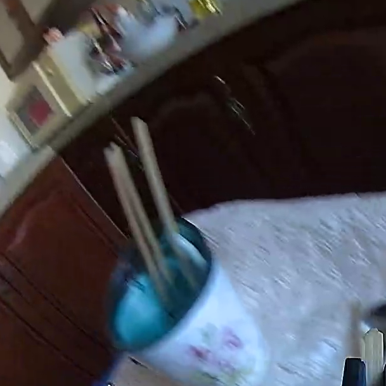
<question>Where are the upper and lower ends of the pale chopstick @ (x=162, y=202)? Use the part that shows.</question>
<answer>(x=137, y=116) and (x=193, y=286)</answer>
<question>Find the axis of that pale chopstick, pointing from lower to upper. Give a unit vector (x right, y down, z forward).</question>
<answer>x=-0.33, y=-0.94, z=-0.07</answer>
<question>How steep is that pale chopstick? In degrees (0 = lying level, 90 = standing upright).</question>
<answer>67 degrees</answer>
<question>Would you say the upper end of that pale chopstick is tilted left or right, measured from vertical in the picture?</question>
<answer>left</answer>
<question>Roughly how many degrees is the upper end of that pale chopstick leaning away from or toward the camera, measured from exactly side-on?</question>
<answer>toward the camera by 4 degrees</answer>
